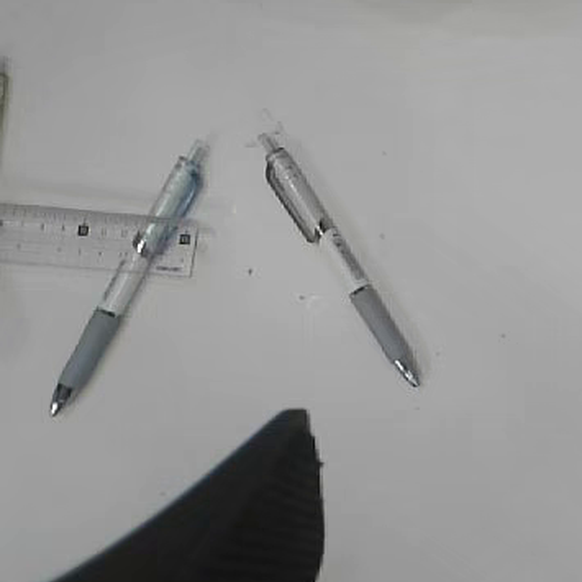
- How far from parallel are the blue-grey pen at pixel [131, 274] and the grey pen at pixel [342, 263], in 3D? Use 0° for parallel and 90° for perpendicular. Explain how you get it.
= Ends: lower [51, 415]; upper [205, 144]
Axis, upper to lower (right, down, forward): (-0.45, 0.89, 0.02)
Other ends: upper [258, 135]; lower [421, 384]
Other axis, lower to upper: (-0.51, -0.83, 0.24)
Result: 60 degrees
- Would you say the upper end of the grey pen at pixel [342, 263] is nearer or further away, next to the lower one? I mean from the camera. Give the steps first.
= Ends: upper [258, 135]; lower [421, 384]
Axis, lower to upper (right, down, forward): (-0.51, -0.83, 0.24)
Result: further away
